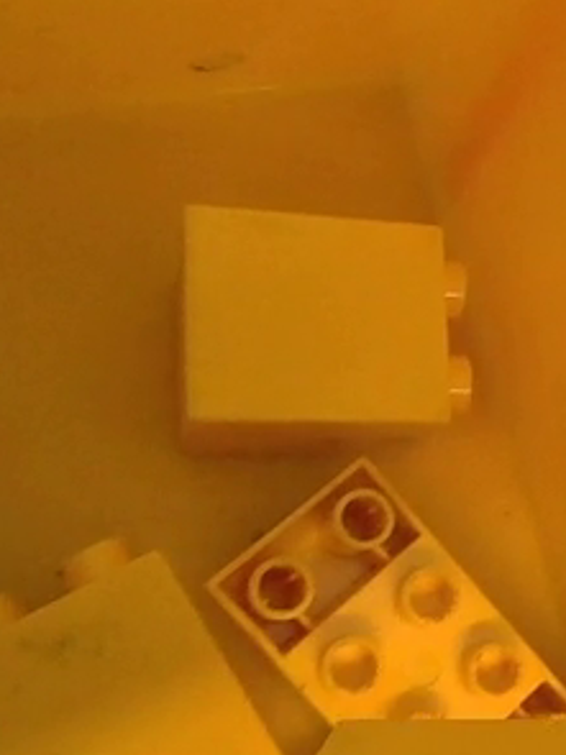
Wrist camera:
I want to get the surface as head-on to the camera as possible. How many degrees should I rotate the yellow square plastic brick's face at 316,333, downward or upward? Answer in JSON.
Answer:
{"turn": "down", "degrees": 16}
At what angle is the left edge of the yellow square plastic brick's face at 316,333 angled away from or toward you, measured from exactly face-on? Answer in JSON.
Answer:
{"direction": "toward", "degrees": 7}
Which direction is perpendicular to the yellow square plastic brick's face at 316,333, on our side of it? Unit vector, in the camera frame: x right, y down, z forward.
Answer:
(0.09, -0.23, -0.97)
